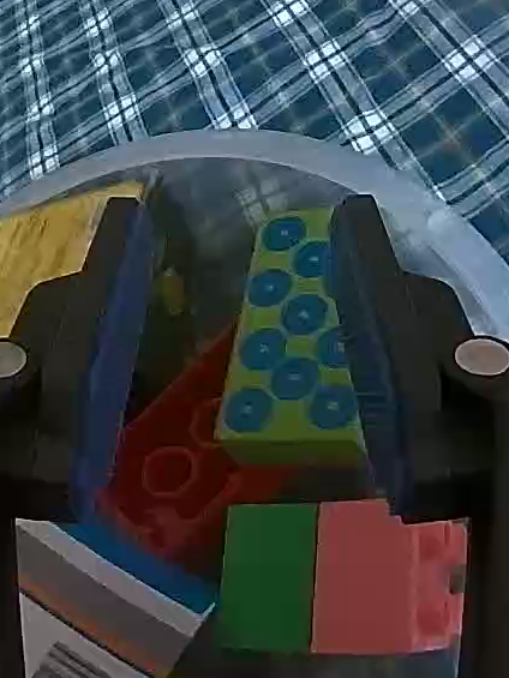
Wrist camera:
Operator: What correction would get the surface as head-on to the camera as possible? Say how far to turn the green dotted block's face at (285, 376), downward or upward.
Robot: Turn it down by 23 degrees.
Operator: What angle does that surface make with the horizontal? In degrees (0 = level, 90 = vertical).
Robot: 9 degrees.
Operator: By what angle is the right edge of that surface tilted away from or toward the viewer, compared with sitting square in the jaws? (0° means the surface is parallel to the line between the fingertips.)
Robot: Toward by 18 degrees.
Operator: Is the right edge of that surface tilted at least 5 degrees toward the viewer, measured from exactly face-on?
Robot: Yep.
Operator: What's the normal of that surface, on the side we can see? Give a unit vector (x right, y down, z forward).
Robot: x=-0.29, y=-0.42, z=-0.86
